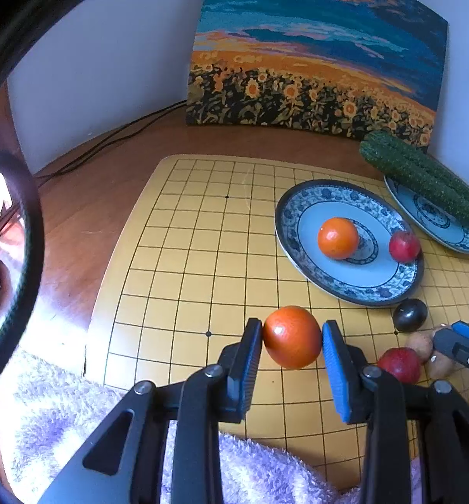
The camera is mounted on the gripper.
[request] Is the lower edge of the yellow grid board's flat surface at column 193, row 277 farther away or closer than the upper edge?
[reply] closer
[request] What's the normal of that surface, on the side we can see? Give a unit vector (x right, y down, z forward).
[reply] x=0.02, y=-0.61, z=-0.79
